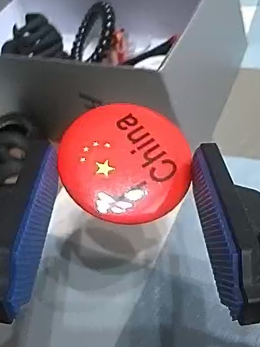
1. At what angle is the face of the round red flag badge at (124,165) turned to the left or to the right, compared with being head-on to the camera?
right by 6°
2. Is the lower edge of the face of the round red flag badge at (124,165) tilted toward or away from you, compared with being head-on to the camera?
toward
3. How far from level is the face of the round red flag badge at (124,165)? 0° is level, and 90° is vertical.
27°
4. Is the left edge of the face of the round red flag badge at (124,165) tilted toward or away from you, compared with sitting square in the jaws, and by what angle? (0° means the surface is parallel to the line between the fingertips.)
toward by 5°
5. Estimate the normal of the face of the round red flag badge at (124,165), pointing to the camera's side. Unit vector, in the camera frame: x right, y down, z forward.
[0.10, -0.38, -0.92]
